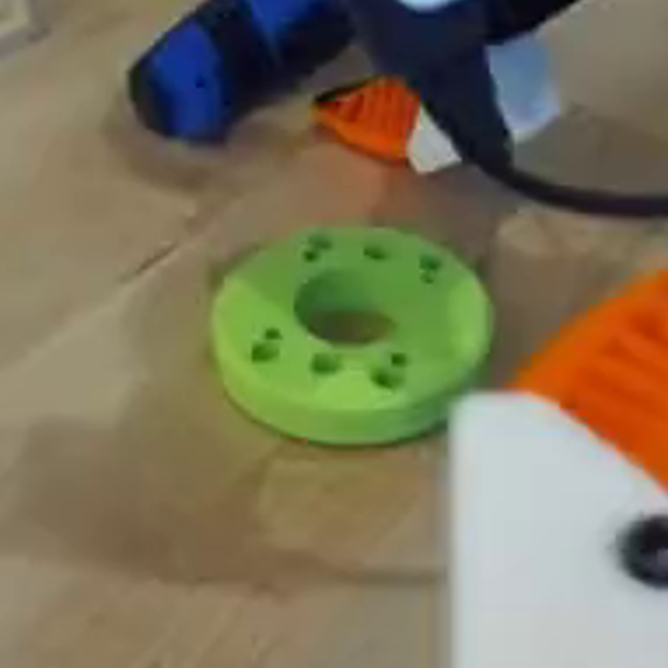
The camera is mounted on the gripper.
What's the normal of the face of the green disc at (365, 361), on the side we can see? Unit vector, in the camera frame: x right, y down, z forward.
x=0.01, y=-0.74, z=-0.67
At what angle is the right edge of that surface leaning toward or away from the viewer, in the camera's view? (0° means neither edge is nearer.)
2 deg away.
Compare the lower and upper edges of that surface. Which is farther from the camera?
Upper.
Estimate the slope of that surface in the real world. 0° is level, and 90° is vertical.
1 deg.
